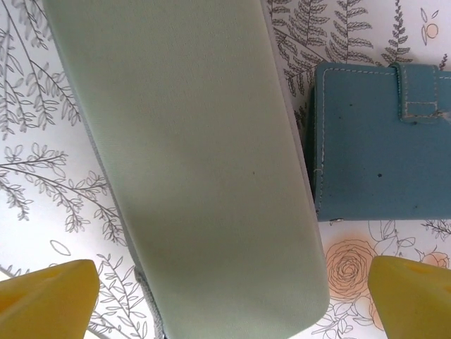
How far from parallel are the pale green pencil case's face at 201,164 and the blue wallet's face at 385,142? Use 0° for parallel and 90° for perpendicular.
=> 2°.
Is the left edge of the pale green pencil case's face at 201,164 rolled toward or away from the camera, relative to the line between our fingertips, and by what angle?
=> 8° toward.
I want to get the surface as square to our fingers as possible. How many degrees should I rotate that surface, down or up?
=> Turn it 18° down.
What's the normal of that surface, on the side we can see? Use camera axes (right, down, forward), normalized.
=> x=0.12, y=0.13, z=-0.98
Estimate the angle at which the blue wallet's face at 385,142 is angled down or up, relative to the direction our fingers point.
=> 20° up.
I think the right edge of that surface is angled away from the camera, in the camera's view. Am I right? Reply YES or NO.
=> YES
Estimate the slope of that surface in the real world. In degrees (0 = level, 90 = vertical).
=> 1°.
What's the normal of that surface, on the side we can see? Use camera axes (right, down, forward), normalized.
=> x=0.12, y=0.09, z=-0.99
